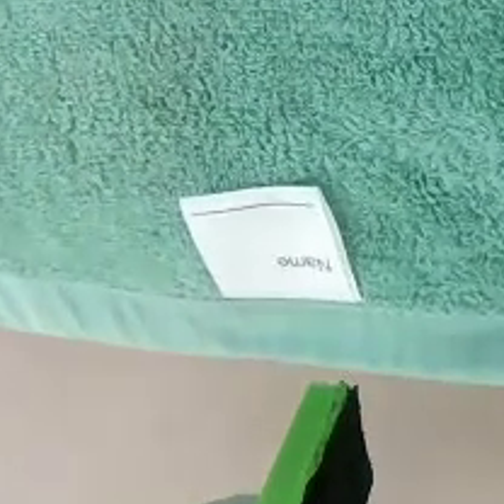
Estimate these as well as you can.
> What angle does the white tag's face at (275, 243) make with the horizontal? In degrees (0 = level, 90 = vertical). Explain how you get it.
Normal (right, down, forward): [-0.41, 0.46, -0.79]
Up: [-0.41, 0.46, -0.79]
Result: 0°
